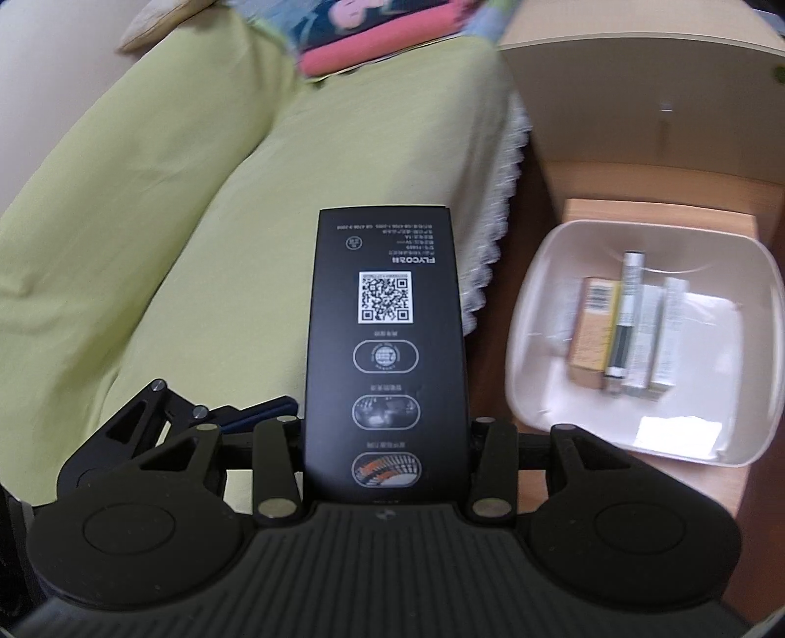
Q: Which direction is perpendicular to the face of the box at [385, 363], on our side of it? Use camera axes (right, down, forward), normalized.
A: x=0.01, y=-0.35, z=-0.94
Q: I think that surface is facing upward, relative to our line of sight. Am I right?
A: Yes.
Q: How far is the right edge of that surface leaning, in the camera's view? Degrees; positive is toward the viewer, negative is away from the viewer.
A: 0
